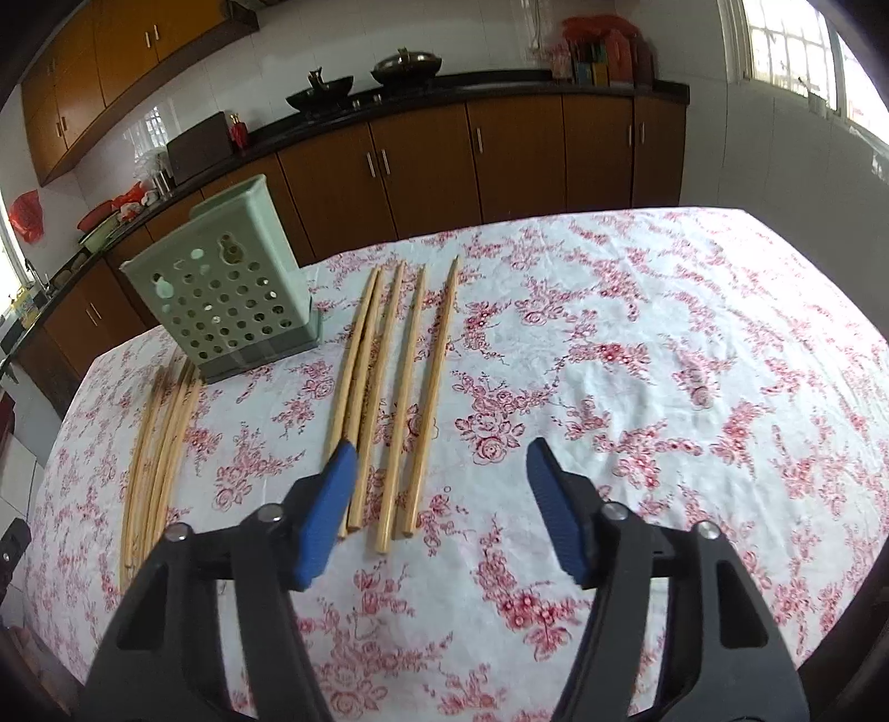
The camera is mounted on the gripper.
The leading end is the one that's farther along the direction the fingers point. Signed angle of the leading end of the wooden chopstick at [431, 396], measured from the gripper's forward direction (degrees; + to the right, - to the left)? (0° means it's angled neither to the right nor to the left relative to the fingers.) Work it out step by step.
Ends: upper [457, 256]; lower [407, 535]
Axis, lower to upper (right, down, forward): x=0.12, y=-0.72, z=0.69
Fingers: x=-0.01, y=-0.25, z=0.97
Result: 8

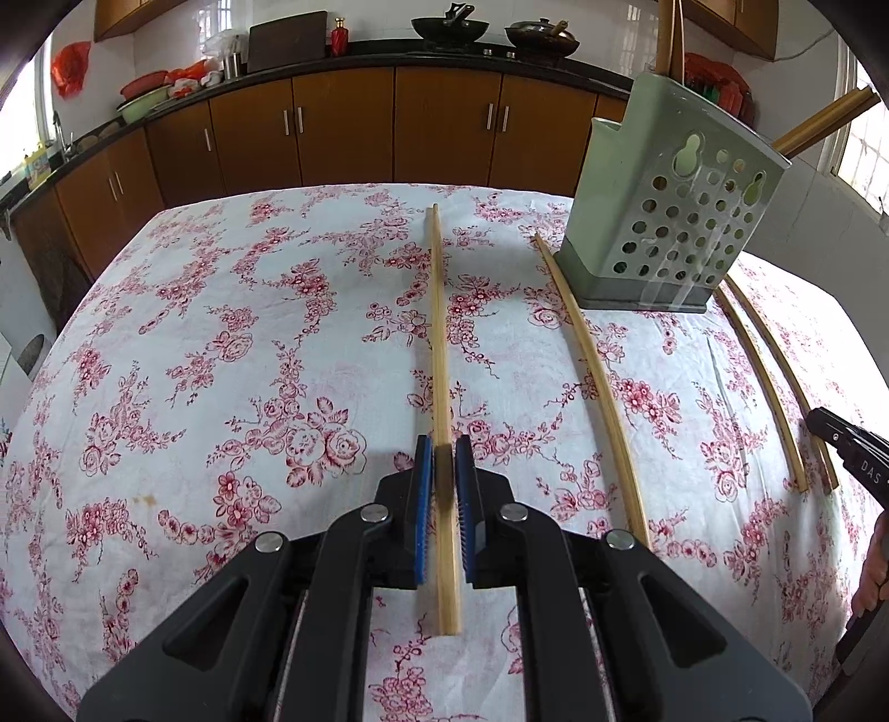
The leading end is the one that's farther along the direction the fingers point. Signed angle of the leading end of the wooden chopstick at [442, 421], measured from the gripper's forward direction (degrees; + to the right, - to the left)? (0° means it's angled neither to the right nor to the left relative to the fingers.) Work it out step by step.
Ends: upper [434, 204]; lower [450, 635]
Axis, lower to upper (right, down, forward): x=-0.04, y=-0.79, z=0.62
Fingers: x=-0.01, y=-0.26, z=0.96
Result: -2

